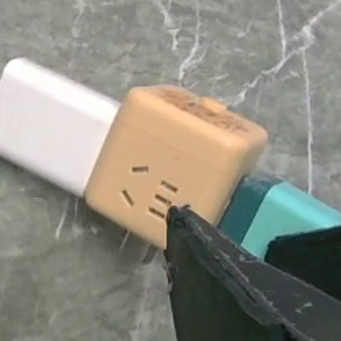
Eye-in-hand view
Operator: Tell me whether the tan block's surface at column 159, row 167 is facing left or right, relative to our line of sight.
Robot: left
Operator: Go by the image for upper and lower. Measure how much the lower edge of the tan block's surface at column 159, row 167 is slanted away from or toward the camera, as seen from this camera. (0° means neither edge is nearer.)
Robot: away by 11 deg
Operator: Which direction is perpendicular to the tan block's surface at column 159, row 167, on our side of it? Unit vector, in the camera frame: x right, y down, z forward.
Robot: (-0.27, 0.18, -0.95)
